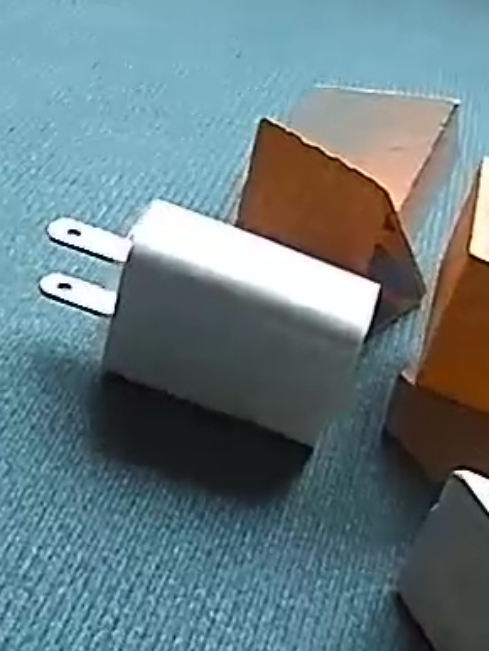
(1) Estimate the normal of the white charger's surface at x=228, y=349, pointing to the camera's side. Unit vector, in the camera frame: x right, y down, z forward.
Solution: [-0.21, 0.50, -0.84]
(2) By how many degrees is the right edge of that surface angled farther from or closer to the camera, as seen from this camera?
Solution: 15° closer
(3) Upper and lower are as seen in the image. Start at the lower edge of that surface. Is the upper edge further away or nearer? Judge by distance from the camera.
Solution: Nearer
